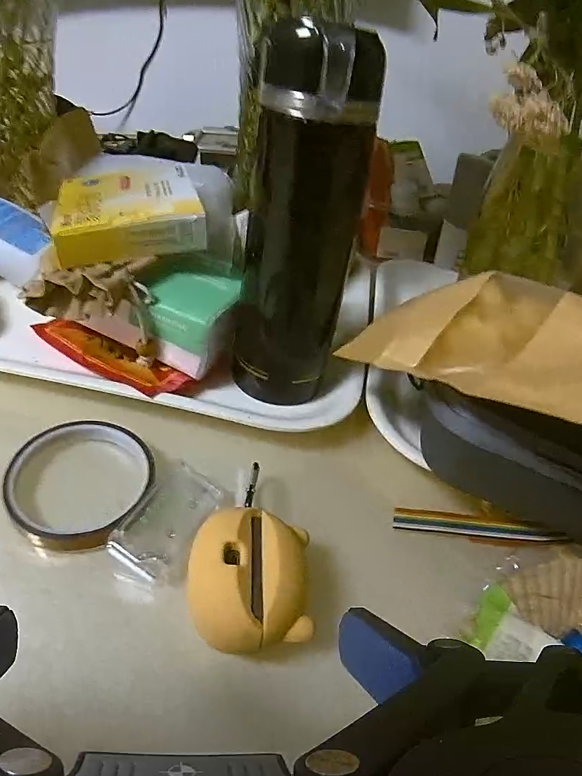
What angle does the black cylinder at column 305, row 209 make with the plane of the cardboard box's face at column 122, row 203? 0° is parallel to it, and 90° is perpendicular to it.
86 deg

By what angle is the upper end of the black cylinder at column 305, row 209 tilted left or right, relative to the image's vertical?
right by 7 deg

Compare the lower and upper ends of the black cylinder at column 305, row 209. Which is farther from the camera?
lower

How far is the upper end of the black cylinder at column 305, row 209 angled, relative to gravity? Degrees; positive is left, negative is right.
0

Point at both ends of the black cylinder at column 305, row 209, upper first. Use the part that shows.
column 325, row 20 and column 275, row 403

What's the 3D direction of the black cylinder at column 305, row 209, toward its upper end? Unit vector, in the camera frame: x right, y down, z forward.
(0.15, -0.75, -0.64)

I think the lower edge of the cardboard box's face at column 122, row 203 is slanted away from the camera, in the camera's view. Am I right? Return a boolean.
false

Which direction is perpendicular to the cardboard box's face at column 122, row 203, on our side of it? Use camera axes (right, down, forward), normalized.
(0.09, -0.73, -0.68)

